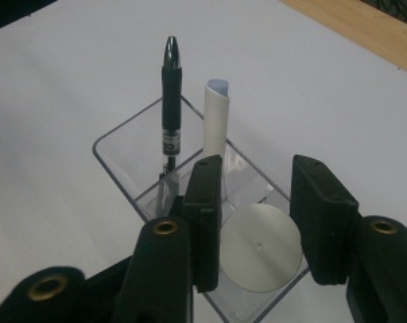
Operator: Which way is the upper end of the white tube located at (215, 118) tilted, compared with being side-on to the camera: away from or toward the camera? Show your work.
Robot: Ends: upper (218, 79); lower (213, 156)
Axis, lower to upper (right, down, forward): [0.03, -0.81, -0.59]
Result: toward
